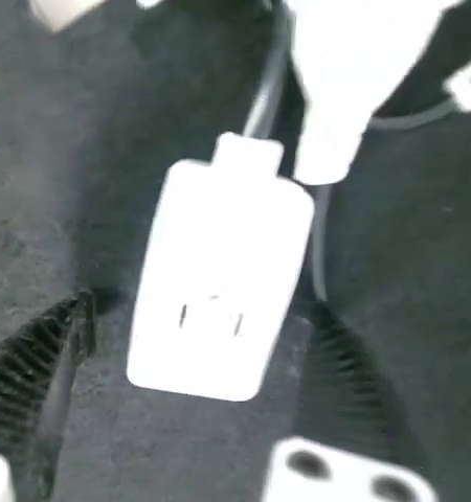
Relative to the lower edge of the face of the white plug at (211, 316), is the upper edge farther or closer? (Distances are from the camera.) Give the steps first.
Normal (right, down, forward): (0.14, 0.35, -0.93)
Result: closer

